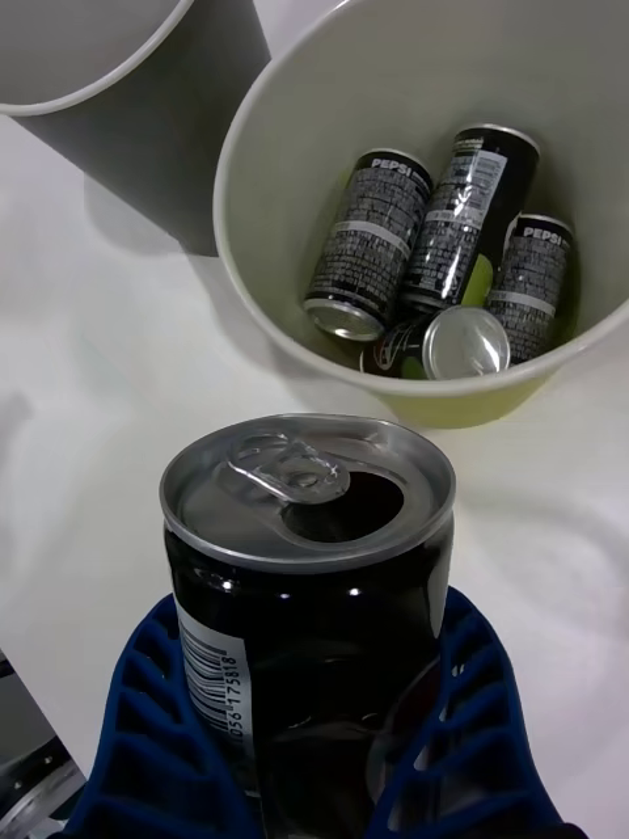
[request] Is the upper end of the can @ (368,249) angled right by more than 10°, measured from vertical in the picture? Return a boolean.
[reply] True
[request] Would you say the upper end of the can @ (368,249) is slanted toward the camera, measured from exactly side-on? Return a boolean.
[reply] False
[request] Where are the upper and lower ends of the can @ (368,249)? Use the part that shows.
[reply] (402,152) and (338,335)
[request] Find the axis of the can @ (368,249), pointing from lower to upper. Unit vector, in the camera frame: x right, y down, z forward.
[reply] (0.32, -0.93, 0.16)
